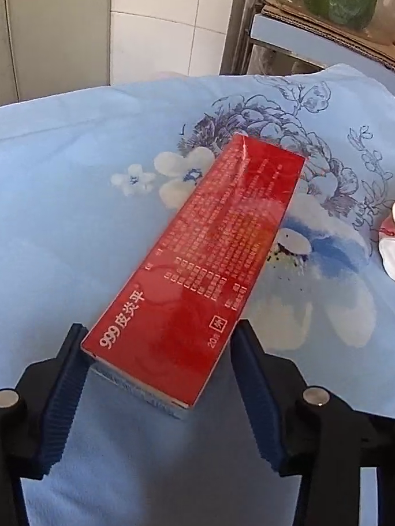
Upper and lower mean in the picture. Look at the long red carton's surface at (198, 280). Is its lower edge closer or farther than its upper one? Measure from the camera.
Closer

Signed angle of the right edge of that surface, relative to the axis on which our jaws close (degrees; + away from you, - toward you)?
2

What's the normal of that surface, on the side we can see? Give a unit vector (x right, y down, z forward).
(0.13, -0.54, -0.83)

